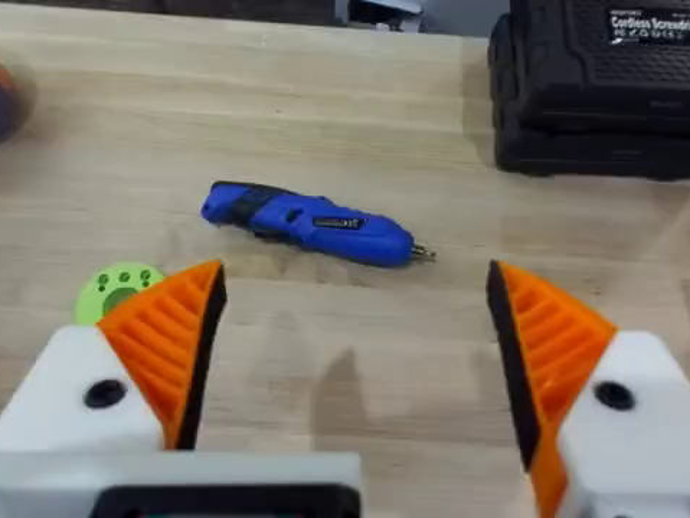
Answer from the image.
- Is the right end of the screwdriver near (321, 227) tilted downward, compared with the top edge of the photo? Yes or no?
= yes
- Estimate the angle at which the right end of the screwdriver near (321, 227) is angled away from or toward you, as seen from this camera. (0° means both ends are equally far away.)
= toward me by 11°
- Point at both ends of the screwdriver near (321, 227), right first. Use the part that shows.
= (433, 258) and (205, 195)
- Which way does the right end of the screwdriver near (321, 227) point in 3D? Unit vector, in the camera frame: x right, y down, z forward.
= (0.95, 0.27, -0.13)
